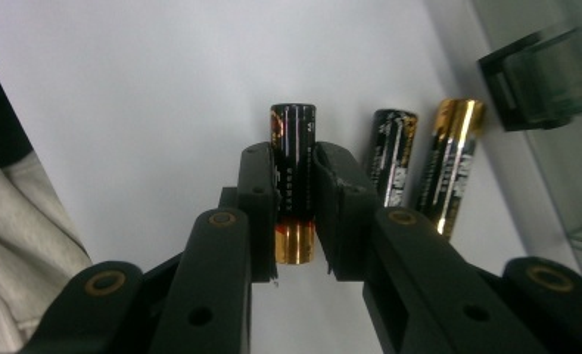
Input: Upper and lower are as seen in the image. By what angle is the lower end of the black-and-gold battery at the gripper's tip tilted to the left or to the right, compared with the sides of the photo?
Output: to the right by 3 deg
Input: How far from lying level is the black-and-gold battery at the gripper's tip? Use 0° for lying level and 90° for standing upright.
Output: 2 deg
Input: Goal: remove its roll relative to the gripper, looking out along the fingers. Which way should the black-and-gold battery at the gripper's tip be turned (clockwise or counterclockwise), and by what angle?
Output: turn it clockwise by 4 deg
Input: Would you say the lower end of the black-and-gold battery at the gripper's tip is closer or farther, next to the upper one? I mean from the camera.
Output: farther
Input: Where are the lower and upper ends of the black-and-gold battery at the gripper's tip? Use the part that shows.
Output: 298,263 and 289,103
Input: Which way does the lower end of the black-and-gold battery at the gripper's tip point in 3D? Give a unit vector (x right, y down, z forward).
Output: (0.05, 0.99, 0.13)
